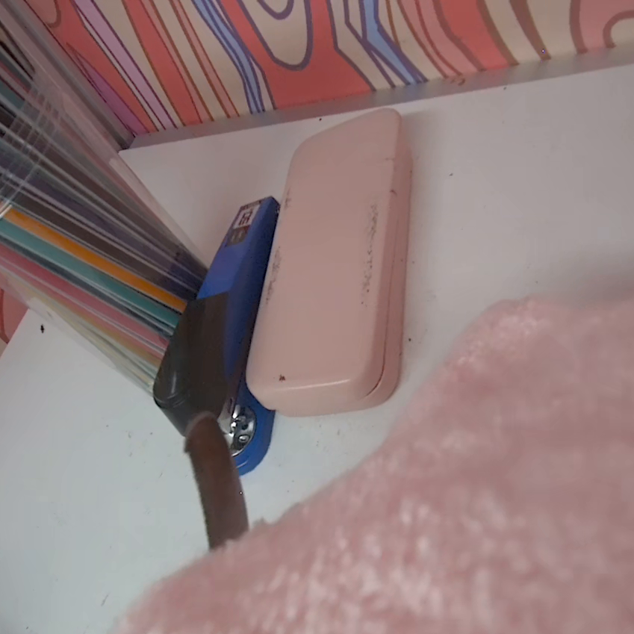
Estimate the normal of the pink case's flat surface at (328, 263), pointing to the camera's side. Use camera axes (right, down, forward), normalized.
x=-0.42, y=-0.57, z=-0.71
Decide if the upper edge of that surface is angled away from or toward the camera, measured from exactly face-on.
Away.
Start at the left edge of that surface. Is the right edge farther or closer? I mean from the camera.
Closer.
